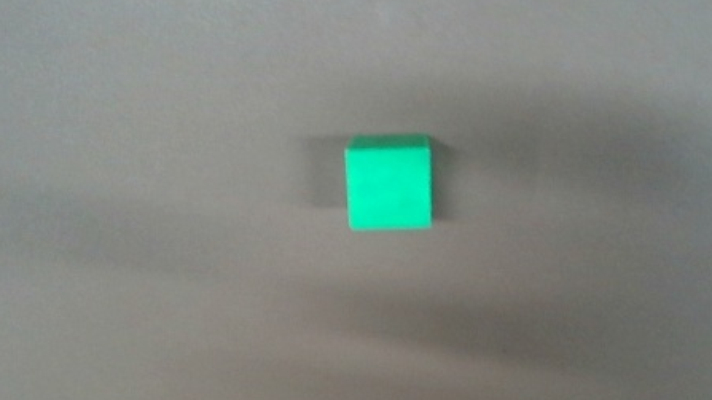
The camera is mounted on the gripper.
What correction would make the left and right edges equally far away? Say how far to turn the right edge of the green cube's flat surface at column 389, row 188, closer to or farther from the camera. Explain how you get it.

Normal (right, down, forward): x=-0.10, y=0.33, z=-0.94
Result: turn it 3 degrees farther from the camera

